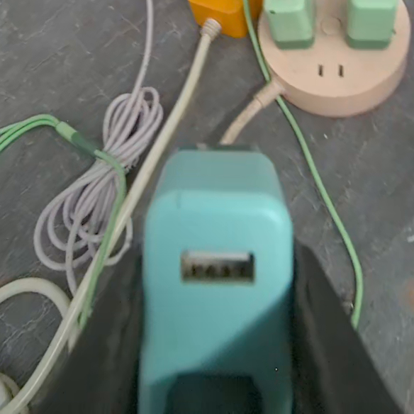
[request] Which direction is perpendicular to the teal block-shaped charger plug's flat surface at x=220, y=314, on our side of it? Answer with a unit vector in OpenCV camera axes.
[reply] x=0.00, y=0.29, z=-0.96
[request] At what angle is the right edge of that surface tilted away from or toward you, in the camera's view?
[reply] 2° away from me
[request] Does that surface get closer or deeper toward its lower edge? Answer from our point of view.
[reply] deeper
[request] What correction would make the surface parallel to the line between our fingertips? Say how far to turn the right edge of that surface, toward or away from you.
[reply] turn it 1° toward me
